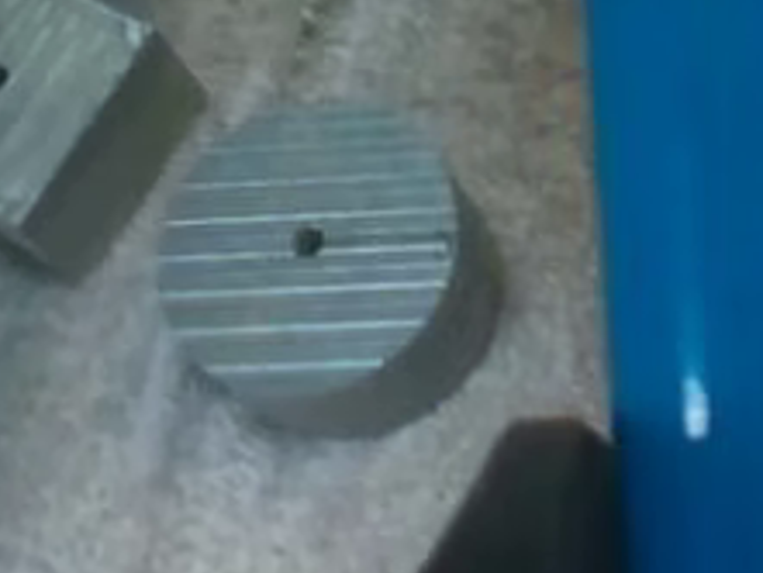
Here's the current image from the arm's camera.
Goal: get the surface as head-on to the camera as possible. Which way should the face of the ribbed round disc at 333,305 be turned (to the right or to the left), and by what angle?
Turn it 18° right
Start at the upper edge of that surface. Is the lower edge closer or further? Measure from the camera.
Closer
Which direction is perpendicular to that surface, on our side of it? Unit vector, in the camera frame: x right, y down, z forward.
[-0.27, -0.30, -0.92]
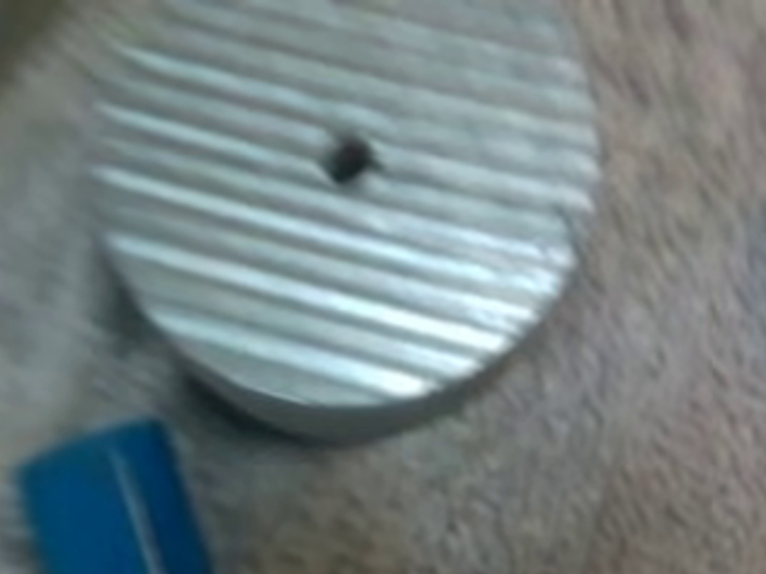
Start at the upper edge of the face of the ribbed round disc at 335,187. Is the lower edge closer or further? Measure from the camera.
Closer
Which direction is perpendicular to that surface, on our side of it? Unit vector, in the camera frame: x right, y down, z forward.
[0.01, -0.26, -0.97]
